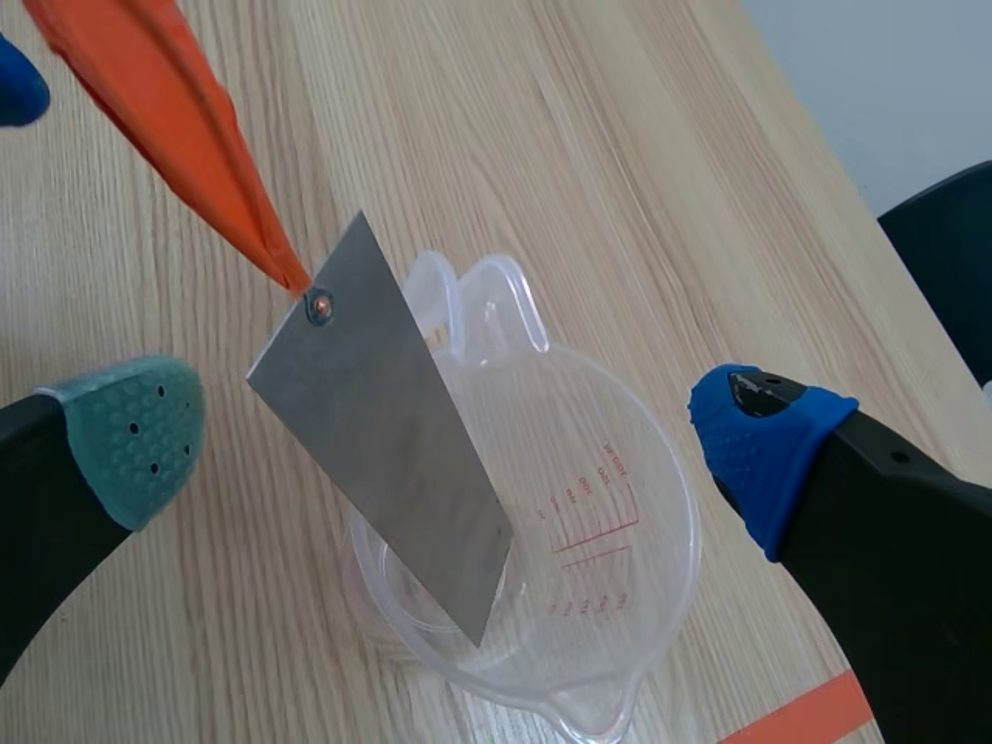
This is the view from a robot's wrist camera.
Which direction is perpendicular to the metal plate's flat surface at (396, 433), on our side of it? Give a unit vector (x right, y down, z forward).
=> [0.92, 0.12, -0.37]
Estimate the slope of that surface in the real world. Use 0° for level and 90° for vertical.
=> 55 degrees.
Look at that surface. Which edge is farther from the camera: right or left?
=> The right edge.
